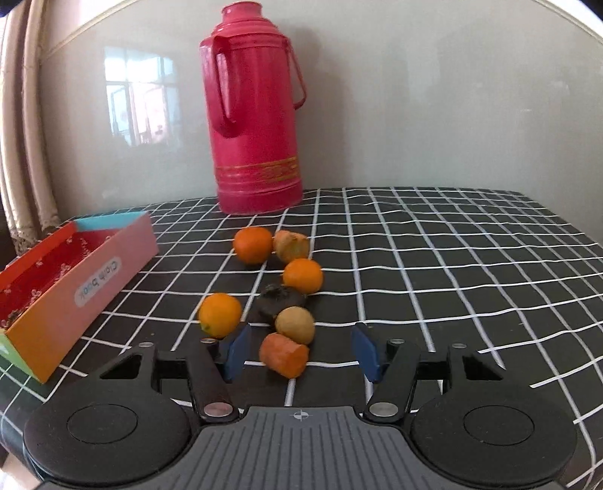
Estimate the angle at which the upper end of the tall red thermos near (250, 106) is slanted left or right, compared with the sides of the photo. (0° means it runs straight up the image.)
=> 5° left.
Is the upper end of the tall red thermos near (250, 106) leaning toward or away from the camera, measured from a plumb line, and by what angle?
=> 1° toward.
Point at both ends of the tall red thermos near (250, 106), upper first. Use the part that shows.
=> (244, 1) and (261, 213)
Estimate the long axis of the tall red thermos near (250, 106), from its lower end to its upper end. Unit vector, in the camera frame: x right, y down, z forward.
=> (-0.05, -0.89, -0.46)
